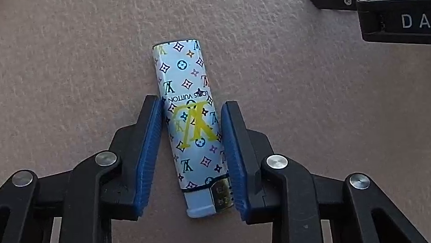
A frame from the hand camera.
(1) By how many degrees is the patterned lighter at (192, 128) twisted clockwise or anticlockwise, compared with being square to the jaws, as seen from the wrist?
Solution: Anticlockwise by 14 degrees
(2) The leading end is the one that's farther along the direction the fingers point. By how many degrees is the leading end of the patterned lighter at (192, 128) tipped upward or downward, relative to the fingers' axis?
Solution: Upward by 54 degrees
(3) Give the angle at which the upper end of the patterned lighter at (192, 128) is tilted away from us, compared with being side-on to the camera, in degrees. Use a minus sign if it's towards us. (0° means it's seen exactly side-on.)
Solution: 1
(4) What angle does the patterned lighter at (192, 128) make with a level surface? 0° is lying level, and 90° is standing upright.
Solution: 0 degrees
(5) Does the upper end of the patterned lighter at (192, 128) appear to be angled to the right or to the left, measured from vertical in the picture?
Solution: To the left
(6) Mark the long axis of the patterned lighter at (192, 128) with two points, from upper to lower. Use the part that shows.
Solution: (174, 40) and (210, 215)
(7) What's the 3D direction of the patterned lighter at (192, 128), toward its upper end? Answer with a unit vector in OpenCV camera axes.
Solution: x=-0.21, y=-0.98, z=0.03
